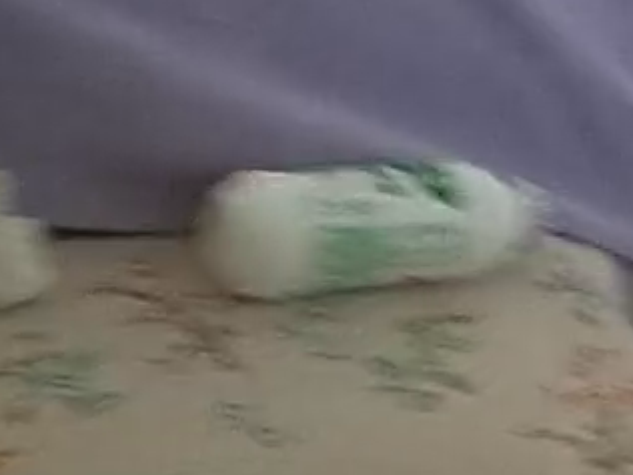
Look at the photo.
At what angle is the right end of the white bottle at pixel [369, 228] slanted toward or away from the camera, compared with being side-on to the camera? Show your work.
Ends: right [539, 212]; left [197, 247]
Axis, left to right (right, down, forward): (0.91, -0.11, 0.39)
Result: Away by 26 degrees
